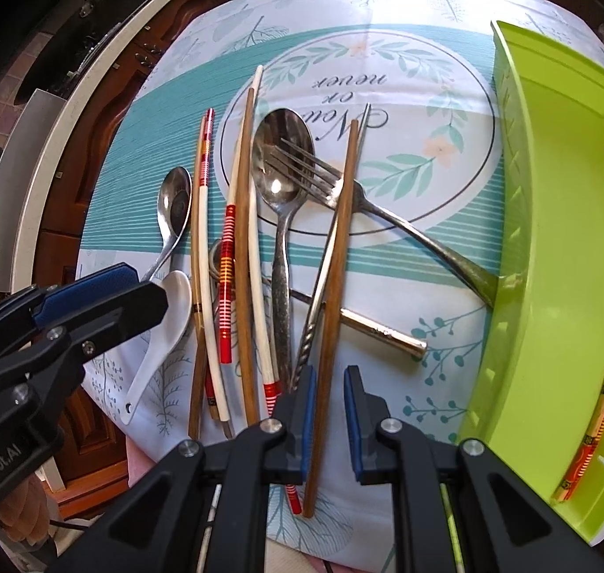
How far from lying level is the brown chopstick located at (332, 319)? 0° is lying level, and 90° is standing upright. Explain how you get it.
Ends: upper (354, 119); lower (308, 517)
Axis, lower to upper (right, down, forward): (0.11, -0.99, 0.02)
Up: (-0.37, -0.09, -0.92)
Result: 2 degrees.
